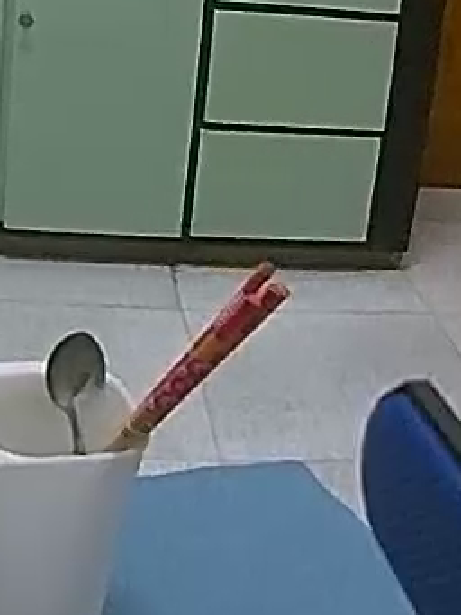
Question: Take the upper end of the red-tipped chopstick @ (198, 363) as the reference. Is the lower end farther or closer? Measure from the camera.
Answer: farther

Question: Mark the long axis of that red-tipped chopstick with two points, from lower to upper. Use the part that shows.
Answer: (117, 446) and (278, 277)

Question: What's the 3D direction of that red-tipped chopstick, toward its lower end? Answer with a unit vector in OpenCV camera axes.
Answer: x=-0.63, y=0.68, z=0.38

